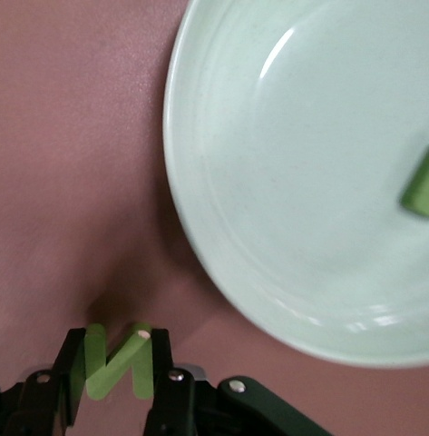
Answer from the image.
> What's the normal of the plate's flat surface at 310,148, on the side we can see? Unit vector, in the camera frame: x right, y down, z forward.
(0.27, 0.15, -0.95)
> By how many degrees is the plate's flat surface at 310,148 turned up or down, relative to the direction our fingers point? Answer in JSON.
{"direction": "down", "degrees": 3}
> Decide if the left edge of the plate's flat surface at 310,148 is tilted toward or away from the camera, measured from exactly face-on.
toward
